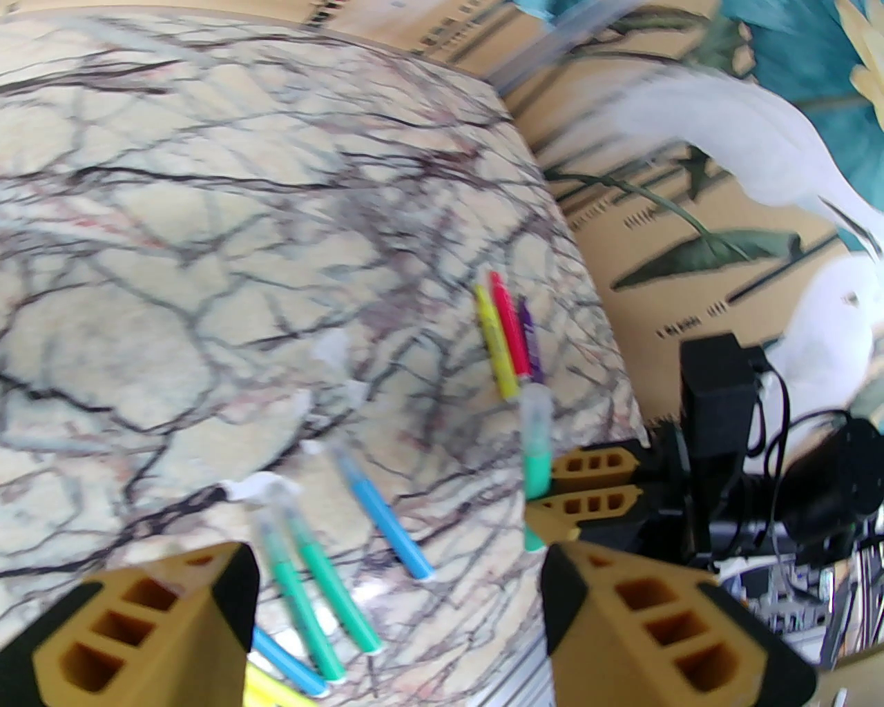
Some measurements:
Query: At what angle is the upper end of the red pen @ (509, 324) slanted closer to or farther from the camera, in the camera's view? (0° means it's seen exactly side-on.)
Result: farther by 15 degrees
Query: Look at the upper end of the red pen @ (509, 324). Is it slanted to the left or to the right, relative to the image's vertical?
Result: left
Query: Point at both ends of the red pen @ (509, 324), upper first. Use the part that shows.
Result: (492, 271) and (525, 377)
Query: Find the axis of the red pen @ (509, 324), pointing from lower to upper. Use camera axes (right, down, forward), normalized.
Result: x=-0.25, y=-0.94, z=0.24
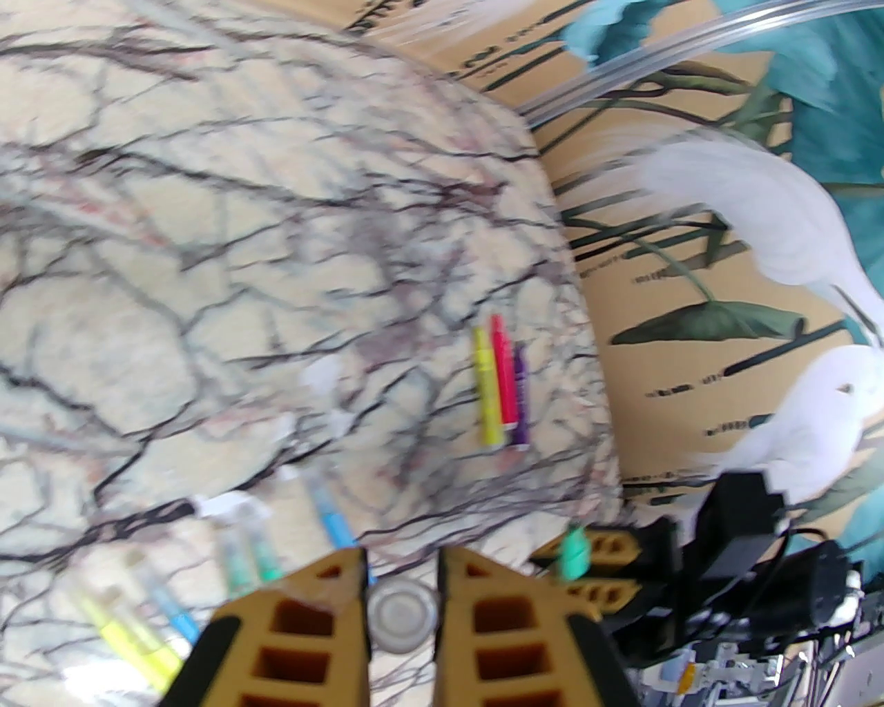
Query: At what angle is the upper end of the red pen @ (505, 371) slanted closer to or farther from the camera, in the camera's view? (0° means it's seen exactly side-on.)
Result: farther by 13 degrees
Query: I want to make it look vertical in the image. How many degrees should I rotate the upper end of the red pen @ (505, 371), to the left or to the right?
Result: turn it right by 8 degrees
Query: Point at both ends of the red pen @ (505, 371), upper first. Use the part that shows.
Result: (496, 314) and (512, 428)
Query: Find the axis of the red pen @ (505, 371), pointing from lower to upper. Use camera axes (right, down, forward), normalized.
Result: x=-0.10, y=-0.96, z=0.28
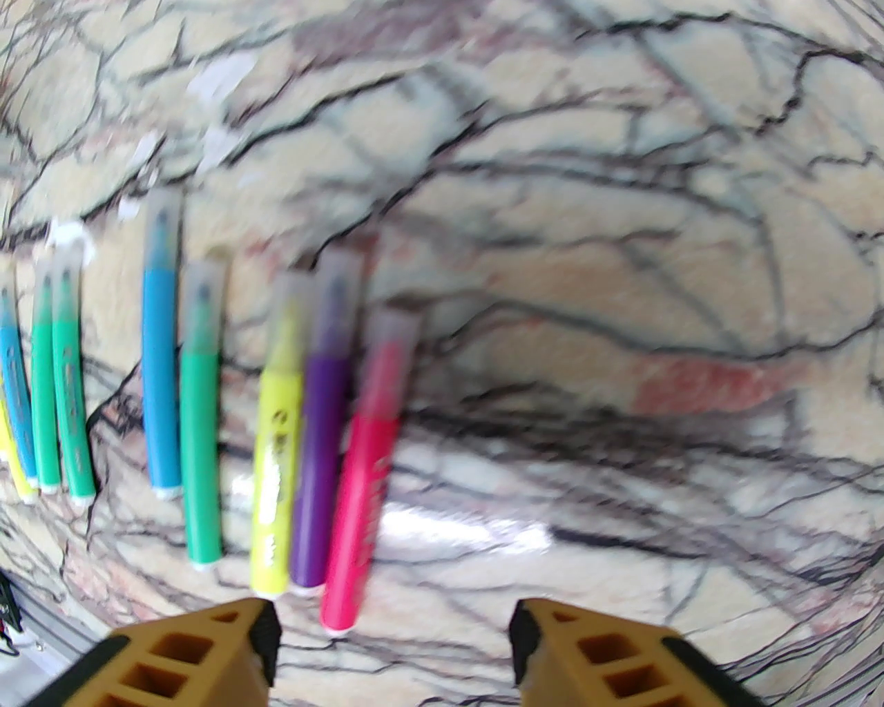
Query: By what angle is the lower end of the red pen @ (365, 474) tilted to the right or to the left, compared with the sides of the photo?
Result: left by 11 degrees
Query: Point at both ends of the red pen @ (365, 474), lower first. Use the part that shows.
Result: (335, 637) and (398, 308)
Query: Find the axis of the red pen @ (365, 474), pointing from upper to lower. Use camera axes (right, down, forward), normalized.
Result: x=-0.20, y=0.98, z=0.04
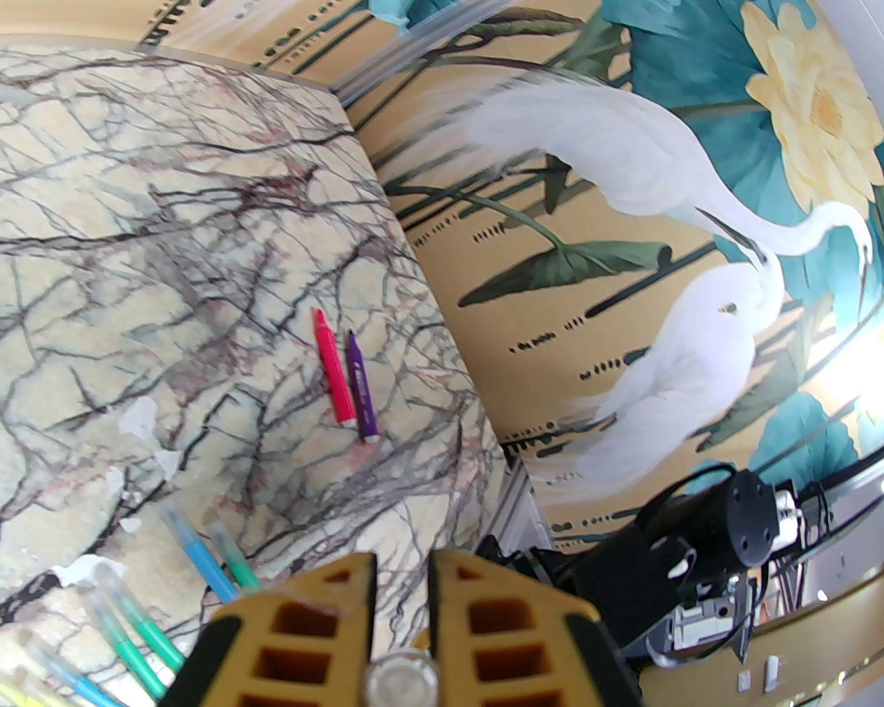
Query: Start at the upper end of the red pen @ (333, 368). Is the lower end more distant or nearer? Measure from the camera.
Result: nearer
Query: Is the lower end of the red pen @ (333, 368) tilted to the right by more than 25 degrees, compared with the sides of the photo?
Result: nope
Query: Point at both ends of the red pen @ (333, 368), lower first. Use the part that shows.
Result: (350, 428) and (317, 308)
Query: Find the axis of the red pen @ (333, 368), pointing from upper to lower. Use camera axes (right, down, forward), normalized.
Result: x=0.30, y=0.94, z=-0.14
